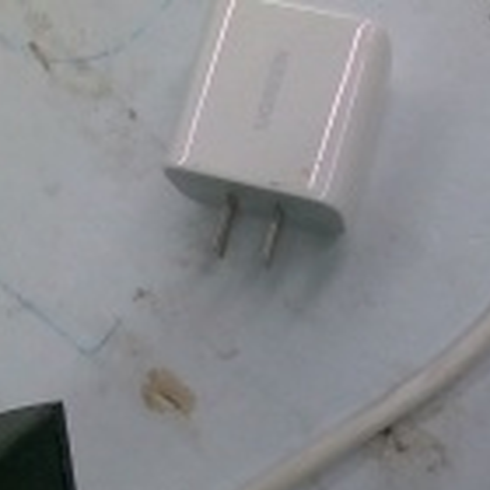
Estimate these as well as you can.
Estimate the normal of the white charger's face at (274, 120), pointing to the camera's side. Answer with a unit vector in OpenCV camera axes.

(-0.19, -0.29, -0.94)

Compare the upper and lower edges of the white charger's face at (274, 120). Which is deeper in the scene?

Upper

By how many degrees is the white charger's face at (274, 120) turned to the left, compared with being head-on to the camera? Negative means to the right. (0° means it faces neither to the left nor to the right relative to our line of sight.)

9

